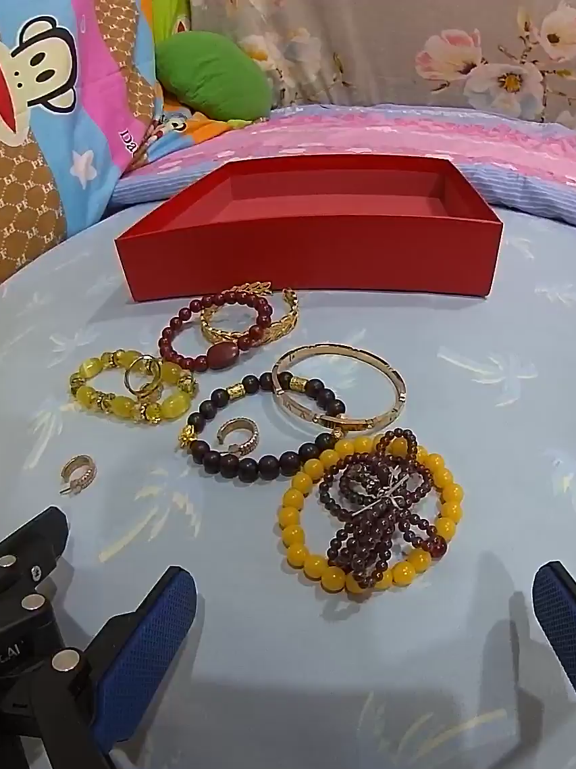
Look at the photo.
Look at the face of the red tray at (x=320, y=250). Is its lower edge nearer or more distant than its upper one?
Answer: more distant
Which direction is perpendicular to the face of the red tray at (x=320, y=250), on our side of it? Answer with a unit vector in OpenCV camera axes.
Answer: (-0.16, 0.68, -0.72)
